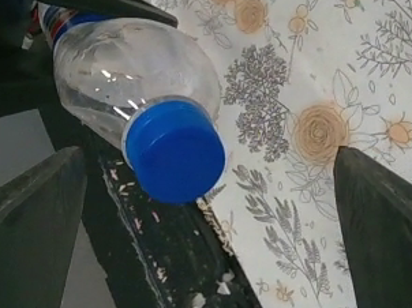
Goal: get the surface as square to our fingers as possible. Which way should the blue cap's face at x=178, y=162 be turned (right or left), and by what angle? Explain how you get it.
Normal (right, down, forward): (0.23, 0.44, -0.87)
Fingers: (0.01, -0.84, 0.55)
Result: Turn it left by 17 degrees
